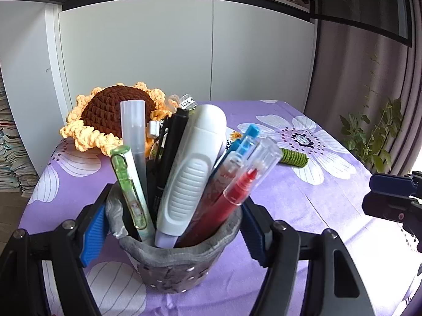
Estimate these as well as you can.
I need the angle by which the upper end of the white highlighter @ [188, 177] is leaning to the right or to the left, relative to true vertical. Right by 18 degrees.
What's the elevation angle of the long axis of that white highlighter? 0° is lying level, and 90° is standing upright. 59 degrees.
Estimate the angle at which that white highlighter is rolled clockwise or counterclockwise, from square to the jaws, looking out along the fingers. CW by 18 degrees.
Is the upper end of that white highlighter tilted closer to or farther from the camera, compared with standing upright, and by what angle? Farther by 26 degrees.
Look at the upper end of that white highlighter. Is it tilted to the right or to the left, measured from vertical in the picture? Right.
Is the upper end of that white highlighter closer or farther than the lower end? Closer.
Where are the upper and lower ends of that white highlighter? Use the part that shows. [213, 105] and [161, 248]
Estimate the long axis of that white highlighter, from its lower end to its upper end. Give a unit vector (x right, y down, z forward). (0.33, -0.93, -0.16)
